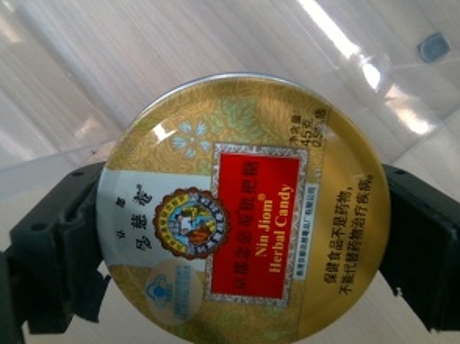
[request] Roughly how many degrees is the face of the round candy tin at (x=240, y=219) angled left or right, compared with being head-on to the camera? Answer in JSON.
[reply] {"direction": "right", "degrees": 2}
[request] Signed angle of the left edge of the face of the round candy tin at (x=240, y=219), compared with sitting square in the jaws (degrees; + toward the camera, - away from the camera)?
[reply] -4
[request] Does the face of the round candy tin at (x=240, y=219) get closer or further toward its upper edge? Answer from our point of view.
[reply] closer
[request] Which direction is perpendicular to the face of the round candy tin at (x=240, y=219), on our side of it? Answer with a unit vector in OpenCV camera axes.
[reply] (0.01, 0.22, -0.97)
